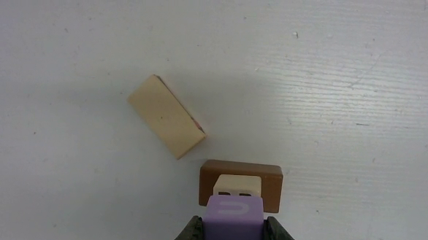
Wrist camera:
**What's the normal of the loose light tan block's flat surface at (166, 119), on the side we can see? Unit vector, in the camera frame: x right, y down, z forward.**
(-0.14, 0.05, -0.99)

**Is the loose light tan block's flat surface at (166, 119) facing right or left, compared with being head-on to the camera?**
Left

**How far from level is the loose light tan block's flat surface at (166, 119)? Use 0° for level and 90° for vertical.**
1 degree

